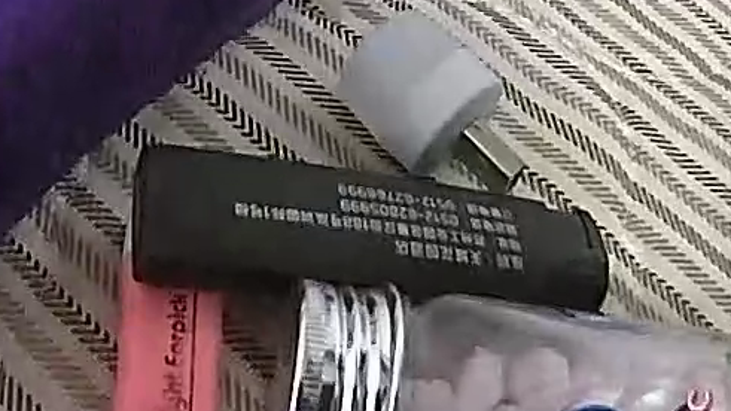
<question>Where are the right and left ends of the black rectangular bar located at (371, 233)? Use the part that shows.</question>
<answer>(612, 260) and (129, 211)</answer>
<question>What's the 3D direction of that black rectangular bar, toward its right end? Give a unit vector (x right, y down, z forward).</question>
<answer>[0.92, 0.10, 0.38]</answer>
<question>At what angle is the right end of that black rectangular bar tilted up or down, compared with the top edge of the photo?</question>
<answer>Down by 6°.</answer>
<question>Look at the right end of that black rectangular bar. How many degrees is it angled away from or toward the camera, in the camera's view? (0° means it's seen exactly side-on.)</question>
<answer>Away from the camera by 25°.</answer>
